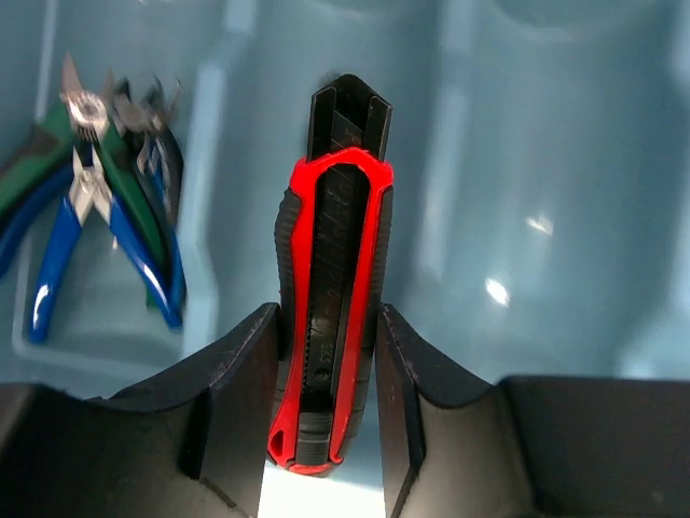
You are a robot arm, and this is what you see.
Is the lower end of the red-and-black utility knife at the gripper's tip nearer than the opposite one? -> No.
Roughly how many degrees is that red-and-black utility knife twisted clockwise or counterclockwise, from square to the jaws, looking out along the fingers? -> Clockwise by 5°.
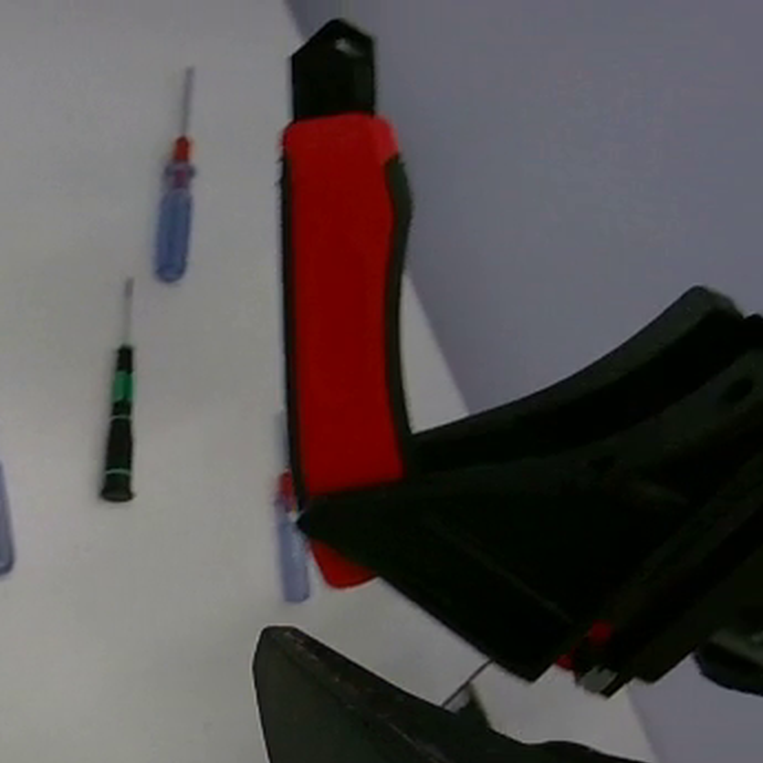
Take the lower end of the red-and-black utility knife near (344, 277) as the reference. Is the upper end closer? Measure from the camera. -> Yes.
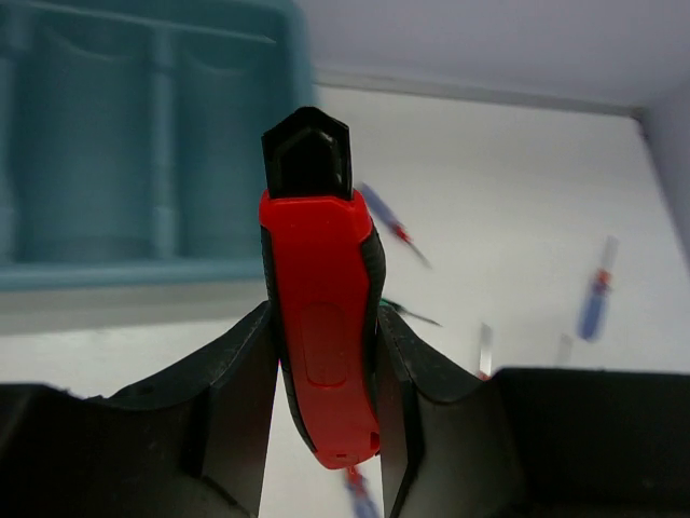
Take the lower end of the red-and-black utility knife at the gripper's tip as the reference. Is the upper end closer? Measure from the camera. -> Yes.
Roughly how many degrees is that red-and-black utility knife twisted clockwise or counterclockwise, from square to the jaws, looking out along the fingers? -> Counterclockwise by 2°.
